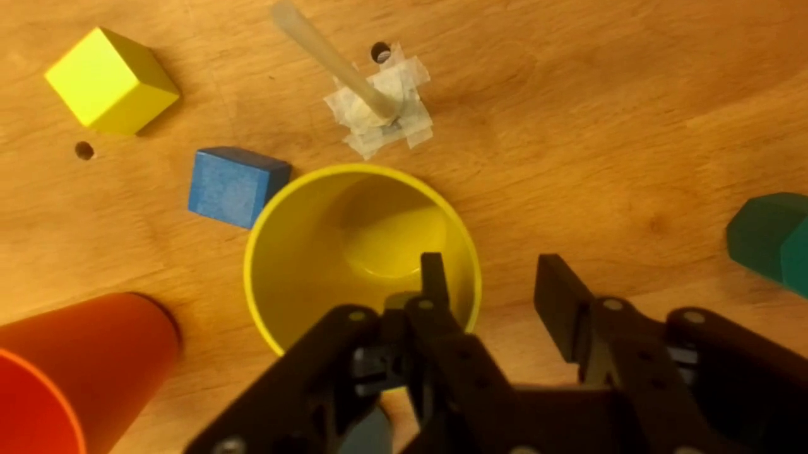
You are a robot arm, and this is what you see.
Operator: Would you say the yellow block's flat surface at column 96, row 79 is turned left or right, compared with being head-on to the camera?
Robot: left
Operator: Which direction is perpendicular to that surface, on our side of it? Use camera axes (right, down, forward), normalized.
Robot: (-0.09, 0.20, -0.98)
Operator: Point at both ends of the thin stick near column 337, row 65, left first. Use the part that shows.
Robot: column 272, row 5 and column 395, row 118
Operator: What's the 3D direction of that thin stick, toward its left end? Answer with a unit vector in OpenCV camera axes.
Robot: (-0.24, -0.01, -0.97)
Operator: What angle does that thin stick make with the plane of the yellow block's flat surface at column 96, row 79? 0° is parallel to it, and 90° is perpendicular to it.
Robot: 75 deg
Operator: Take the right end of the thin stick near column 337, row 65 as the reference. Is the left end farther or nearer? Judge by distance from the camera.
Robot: nearer
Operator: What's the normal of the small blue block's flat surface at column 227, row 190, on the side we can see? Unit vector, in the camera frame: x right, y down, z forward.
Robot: (-0.10, 0.20, -0.97)
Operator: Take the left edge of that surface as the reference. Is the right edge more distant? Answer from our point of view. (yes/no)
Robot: no
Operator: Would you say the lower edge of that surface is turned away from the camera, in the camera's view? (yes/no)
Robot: yes
